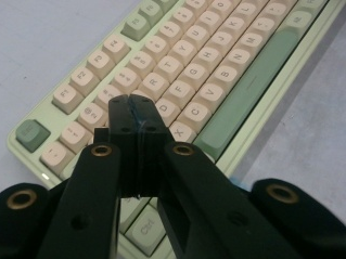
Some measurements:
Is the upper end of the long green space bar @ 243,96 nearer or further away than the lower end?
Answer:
Further away.
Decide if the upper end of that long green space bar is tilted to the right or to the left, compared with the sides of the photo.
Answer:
To the right.
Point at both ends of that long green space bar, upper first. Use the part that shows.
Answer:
293,29 and 203,152
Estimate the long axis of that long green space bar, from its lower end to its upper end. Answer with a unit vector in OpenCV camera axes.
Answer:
[0.57, -0.73, 0.38]
